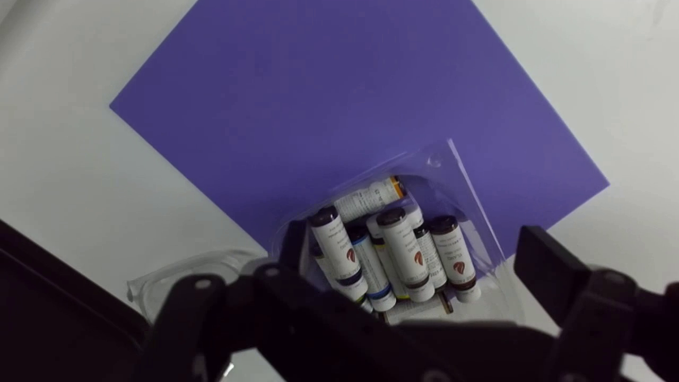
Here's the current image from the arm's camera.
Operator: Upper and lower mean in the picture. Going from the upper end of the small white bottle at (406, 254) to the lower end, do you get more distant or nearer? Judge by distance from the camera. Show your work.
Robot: Ends: lower (425, 300); upper (388, 210)
Axis, upper to lower (right, down, forward): (0.39, 0.88, 0.29)
Result: more distant
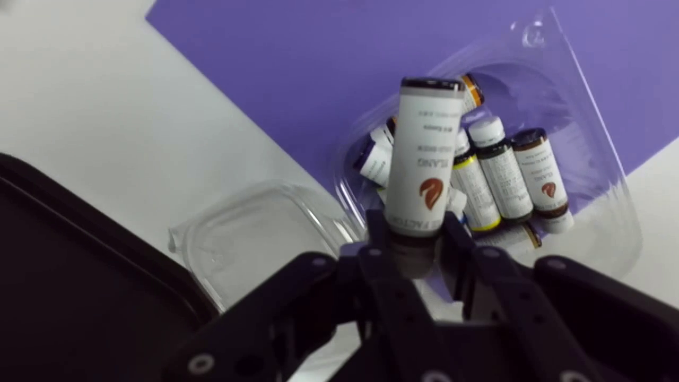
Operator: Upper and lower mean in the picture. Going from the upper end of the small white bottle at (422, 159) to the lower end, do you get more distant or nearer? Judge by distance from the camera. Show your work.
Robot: Ends: lower (407, 236); upper (439, 78)
Axis, upper to lower (right, down, forward): (-0.14, 0.95, 0.29)
Result: more distant
